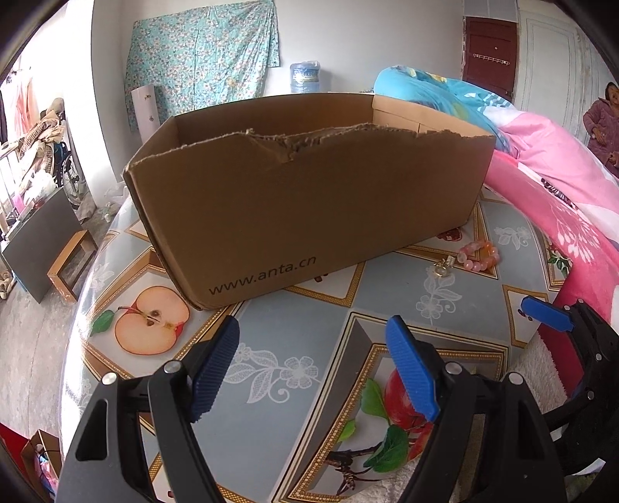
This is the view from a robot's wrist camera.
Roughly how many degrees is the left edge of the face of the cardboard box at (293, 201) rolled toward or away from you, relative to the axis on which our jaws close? 23° toward me
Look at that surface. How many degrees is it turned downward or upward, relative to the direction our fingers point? 31° downward
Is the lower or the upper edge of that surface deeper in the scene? the lower edge
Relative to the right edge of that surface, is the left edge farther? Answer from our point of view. no
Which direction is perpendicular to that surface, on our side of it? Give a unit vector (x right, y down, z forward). x=0.39, y=0.64, z=-0.66
